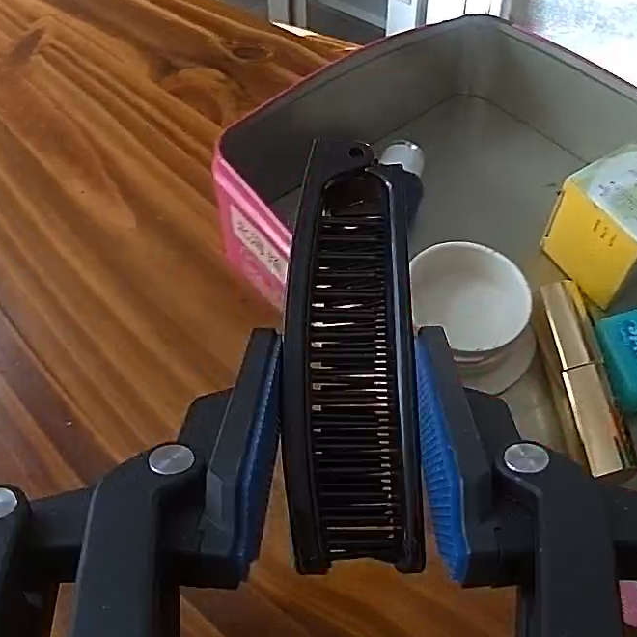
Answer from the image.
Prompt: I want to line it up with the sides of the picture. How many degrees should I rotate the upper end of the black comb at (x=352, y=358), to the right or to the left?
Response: Turn it to the left by 1 degree

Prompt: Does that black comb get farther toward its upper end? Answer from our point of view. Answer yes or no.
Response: Yes

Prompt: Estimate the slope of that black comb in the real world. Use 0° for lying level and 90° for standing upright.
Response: 5 degrees

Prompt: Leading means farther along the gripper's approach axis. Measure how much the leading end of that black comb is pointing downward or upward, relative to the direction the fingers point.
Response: Upward by 35 degrees

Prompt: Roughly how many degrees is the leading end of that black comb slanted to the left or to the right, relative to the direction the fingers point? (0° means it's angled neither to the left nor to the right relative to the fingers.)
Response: To the right by 2 degrees

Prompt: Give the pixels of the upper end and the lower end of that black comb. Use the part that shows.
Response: (x=355, y=138) and (x=348, y=575)

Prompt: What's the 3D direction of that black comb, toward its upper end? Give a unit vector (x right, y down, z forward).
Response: [0.04, -0.89, 0.46]

